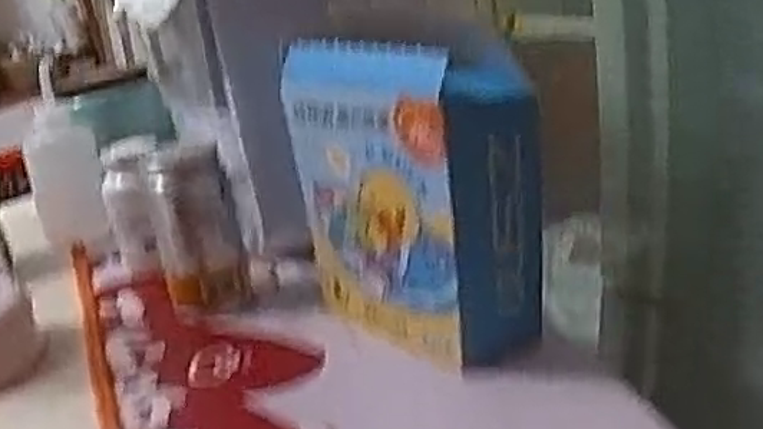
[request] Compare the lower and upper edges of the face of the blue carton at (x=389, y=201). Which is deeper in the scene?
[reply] Lower.
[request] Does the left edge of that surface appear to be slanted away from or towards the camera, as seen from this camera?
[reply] Away.
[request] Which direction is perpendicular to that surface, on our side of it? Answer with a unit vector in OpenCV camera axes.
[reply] [-0.75, 0.27, -0.61]
